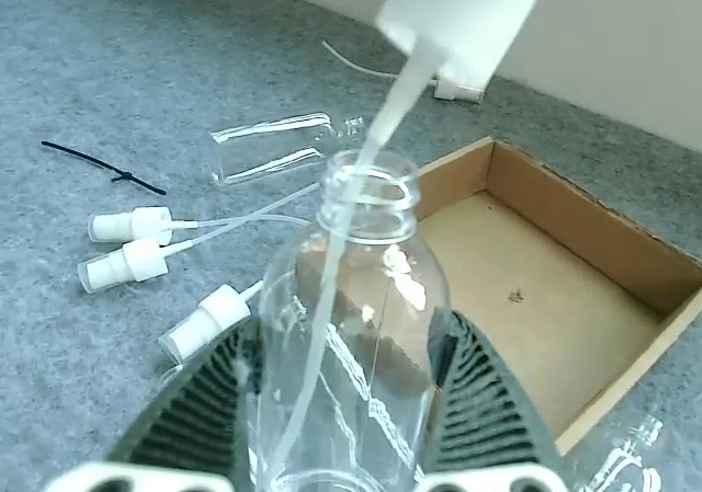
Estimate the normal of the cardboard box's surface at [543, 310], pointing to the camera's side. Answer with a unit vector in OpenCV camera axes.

x=0.03, y=-0.66, z=-0.75

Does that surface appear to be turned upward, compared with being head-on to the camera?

yes

